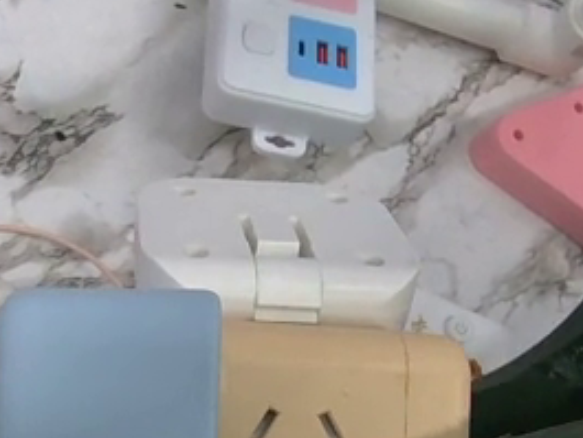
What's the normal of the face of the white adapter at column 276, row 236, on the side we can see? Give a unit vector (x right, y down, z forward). [0.15, -0.89, -0.43]
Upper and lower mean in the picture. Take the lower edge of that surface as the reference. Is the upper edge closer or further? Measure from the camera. Further.
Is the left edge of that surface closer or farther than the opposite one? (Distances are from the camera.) Closer.
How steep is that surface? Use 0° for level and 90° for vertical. 47 degrees.
